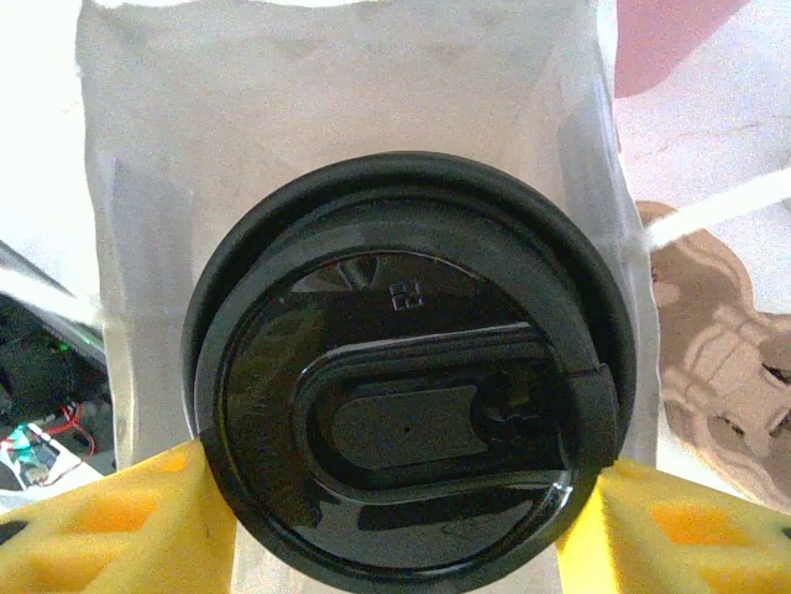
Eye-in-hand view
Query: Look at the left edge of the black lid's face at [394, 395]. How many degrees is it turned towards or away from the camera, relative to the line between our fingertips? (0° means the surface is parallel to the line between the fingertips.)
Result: 6° away
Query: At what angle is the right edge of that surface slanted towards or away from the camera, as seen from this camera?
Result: 7° towards
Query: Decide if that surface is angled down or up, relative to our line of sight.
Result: down
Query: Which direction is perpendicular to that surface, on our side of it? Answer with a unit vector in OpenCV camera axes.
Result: [-0.11, 0.19, -0.97]
